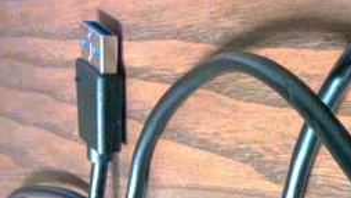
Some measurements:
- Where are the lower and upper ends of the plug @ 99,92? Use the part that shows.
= 102,158 and 96,22
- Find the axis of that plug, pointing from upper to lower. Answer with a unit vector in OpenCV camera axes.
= [-0.06, 0.93, 0.36]
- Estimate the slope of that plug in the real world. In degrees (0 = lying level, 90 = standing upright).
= 2°
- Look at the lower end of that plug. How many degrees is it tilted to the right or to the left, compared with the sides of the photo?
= to the right by 2°
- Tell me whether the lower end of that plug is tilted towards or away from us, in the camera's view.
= away from us
